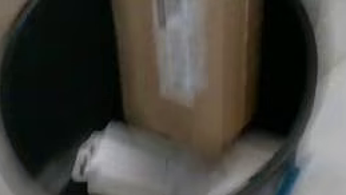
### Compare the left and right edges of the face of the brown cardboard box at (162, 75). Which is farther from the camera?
left

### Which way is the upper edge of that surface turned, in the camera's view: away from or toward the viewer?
toward

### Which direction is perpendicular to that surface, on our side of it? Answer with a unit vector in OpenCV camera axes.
x=-0.69, y=0.36, z=-0.63

